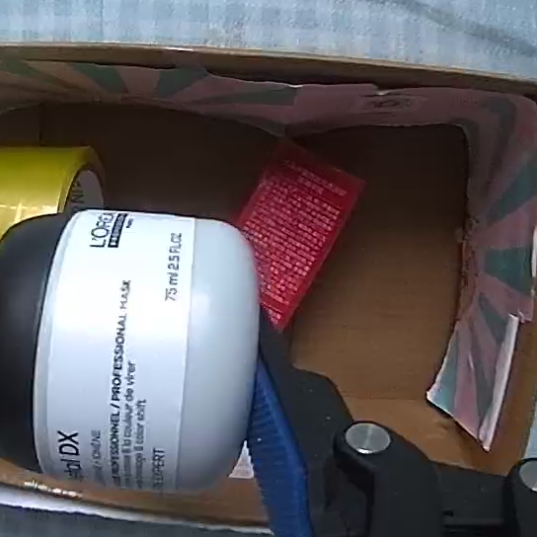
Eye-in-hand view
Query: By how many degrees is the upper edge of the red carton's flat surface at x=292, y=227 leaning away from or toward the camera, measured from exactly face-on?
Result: 5 degrees toward.
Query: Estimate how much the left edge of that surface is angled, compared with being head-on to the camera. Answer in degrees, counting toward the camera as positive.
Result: 0
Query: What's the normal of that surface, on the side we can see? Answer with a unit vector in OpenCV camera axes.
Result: (-0.04, 0.15, -0.99)
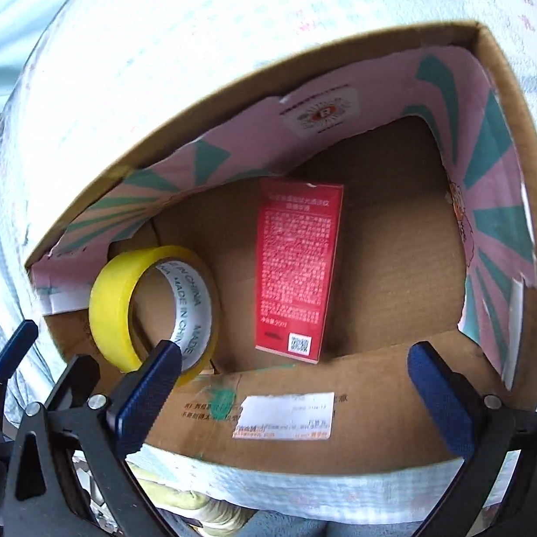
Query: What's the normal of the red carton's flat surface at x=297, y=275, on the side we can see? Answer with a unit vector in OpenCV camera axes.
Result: (-0.38, 0.34, -0.86)
